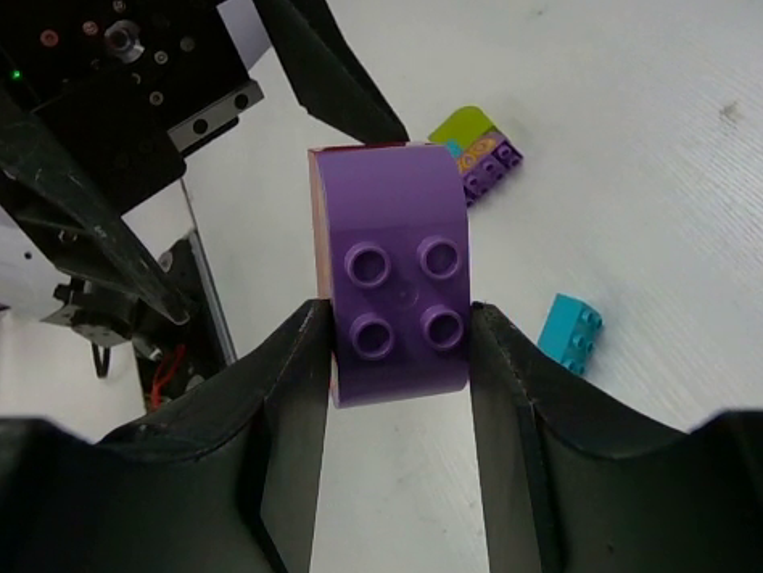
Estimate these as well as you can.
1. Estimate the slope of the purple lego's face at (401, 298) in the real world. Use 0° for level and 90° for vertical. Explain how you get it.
Normal (right, down, forward): [0.14, 0.24, -0.96]
Up: [-0.59, -0.29, -0.75]
Result: 55 degrees
